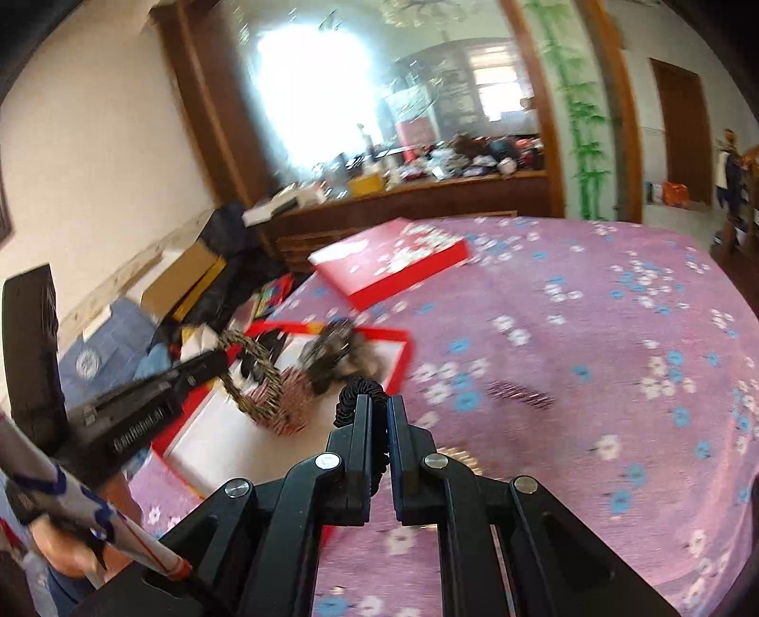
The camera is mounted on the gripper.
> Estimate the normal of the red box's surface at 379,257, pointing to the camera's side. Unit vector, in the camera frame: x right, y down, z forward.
[-0.24, -0.79, -0.56]
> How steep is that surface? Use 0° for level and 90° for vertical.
3°
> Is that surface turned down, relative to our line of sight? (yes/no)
no
